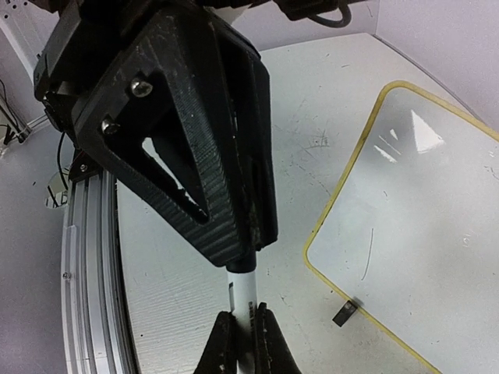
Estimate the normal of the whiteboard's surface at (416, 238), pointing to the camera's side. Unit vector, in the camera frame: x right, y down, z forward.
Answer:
(-0.67, 0.21, -0.72)
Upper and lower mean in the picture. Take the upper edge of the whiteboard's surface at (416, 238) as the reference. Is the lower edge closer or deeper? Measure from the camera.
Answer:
Deeper
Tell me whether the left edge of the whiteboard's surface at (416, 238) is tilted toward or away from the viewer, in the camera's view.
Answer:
Away from the viewer
